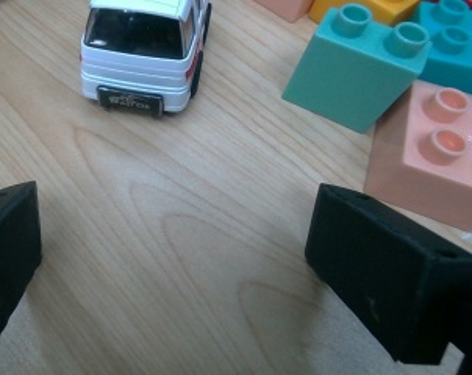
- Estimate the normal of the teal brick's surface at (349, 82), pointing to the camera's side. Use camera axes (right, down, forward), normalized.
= (-0.41, 0.75, -0.53)
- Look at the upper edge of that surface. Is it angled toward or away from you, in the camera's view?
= Toward
